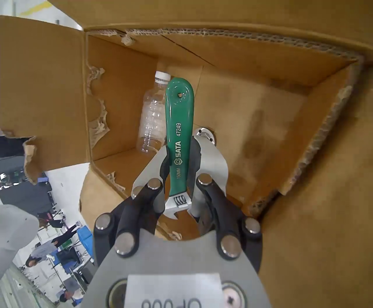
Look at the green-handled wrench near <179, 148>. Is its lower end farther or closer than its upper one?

farther

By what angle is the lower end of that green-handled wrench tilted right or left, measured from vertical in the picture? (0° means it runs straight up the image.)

1 deg left

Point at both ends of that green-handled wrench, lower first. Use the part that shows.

<178, 218> and <180, 78>

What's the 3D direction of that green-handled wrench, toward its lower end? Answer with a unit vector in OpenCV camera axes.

x=-0.03, y=0.86, z=0.50

